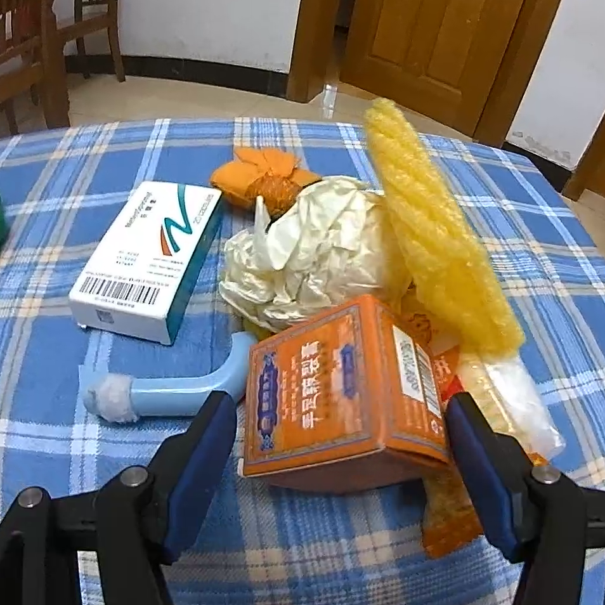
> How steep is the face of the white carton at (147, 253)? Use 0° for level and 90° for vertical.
2 degrees
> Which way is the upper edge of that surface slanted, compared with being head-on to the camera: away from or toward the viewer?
away
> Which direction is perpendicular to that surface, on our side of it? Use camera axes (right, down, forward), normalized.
x=0.12, y=-0.63, z=-0.77
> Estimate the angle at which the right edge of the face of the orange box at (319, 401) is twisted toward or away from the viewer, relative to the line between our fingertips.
35 degrees toward
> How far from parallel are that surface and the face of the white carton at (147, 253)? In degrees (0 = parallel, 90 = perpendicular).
46 degrees
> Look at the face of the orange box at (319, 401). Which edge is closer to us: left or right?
right
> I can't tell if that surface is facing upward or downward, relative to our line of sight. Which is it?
up
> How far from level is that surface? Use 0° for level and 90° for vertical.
44 degrees
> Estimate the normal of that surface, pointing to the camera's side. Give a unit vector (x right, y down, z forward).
x=-0.63, y=-0.47, z=-0.62
